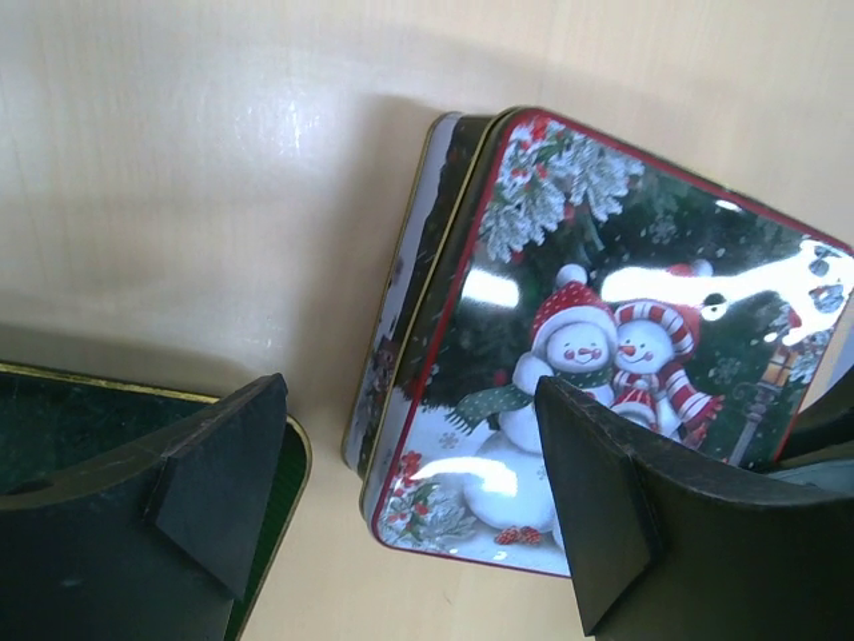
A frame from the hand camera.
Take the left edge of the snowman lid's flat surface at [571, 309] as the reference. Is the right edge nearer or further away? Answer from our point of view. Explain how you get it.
Normal (right, down, forward): [0.22, 0.25, -0.94]
Result: further away
